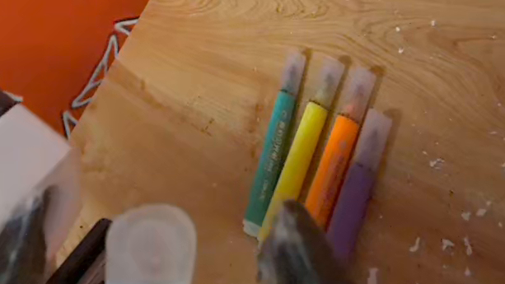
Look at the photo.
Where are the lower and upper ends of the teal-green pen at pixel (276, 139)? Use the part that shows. (251, 235) and (299, 50)
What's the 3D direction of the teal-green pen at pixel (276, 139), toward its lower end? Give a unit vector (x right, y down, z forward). x=-0.31, y=0.89, z=-0.33
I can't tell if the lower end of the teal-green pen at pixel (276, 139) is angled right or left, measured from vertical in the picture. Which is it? left
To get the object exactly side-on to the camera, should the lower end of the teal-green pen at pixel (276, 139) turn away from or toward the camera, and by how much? turn it 20 degrees away from the camera
